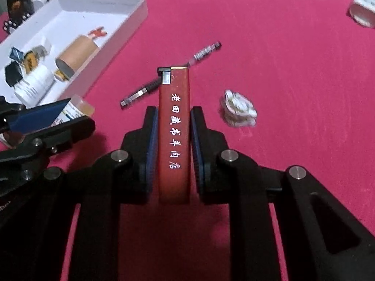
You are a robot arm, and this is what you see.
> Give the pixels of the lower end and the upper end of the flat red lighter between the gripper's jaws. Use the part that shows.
(174,204) and (175,66)
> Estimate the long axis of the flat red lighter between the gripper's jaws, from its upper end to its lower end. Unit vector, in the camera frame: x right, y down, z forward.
[0.01, 1.00, -0.02]
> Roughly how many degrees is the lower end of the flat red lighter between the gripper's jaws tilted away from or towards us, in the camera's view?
3 deg towards
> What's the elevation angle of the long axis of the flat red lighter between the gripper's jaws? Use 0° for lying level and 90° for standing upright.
25 deg
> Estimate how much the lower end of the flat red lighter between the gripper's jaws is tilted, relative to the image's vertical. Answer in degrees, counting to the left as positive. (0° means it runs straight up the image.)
0
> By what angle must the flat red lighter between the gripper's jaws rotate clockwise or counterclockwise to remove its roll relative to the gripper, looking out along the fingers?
0 deg
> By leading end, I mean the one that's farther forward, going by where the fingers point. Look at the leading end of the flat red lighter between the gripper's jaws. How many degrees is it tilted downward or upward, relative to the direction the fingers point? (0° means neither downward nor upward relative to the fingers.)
51 deg up
